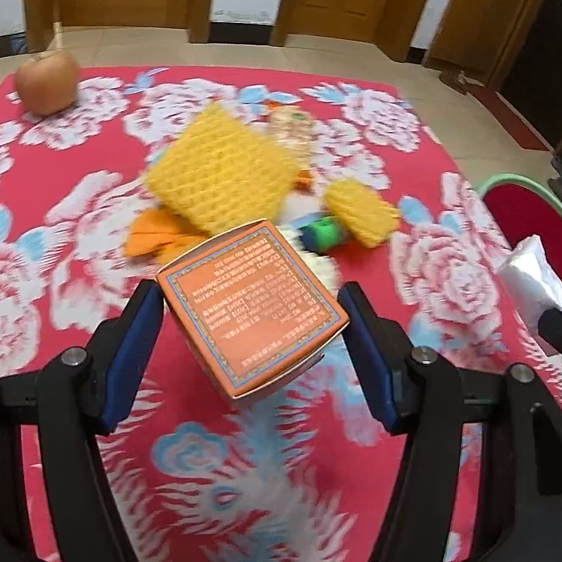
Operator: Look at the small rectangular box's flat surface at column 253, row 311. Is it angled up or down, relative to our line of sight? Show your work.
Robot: Normal (right, down, forward): x=0.10, y=-0.44, z=-0.89
Result: up
